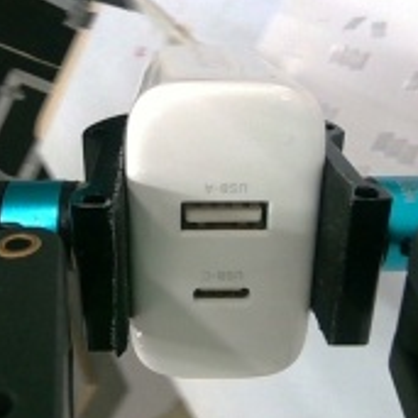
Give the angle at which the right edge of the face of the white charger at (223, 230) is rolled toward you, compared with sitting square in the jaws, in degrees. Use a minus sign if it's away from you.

2

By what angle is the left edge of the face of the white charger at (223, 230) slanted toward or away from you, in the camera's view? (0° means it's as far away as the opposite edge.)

toward me by 6°

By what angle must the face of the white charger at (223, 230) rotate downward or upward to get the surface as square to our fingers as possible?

turn it downward by 4°

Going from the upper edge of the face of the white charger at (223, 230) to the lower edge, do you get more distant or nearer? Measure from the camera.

more distant

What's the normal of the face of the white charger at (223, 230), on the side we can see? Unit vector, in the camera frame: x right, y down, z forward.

x=0.07, y=0.34, z=-0.94

